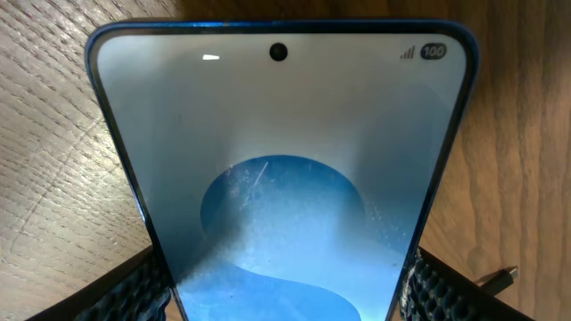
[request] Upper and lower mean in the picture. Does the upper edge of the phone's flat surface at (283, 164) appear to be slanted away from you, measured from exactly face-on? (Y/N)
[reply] N
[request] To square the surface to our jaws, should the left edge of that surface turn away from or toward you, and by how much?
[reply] turn it toward me by 2°
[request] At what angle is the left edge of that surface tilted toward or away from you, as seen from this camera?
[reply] away by 4°
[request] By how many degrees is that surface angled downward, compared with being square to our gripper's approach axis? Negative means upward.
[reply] 4
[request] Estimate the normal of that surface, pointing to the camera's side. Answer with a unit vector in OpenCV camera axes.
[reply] [-0.05, 0.49, -0.87]
